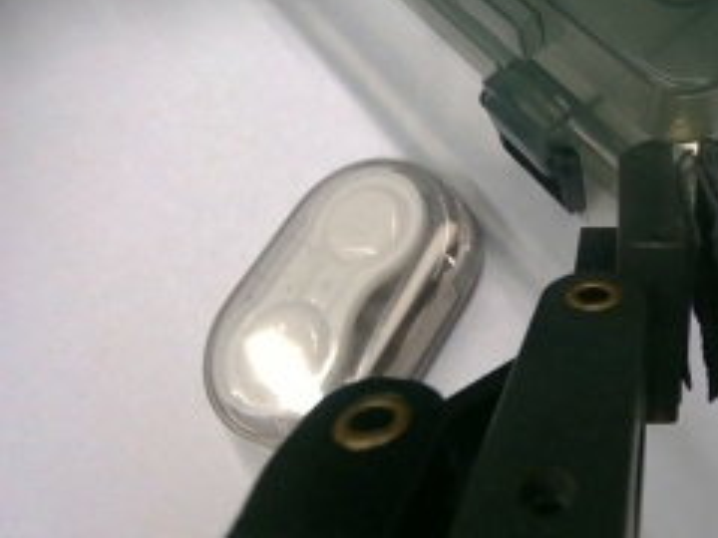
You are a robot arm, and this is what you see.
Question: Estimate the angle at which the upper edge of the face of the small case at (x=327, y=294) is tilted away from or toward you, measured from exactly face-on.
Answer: Away by 20°.

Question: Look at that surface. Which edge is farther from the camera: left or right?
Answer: Left.

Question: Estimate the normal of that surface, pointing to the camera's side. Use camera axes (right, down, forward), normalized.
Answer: x=-0.42, y=-0.34, z=-0.84

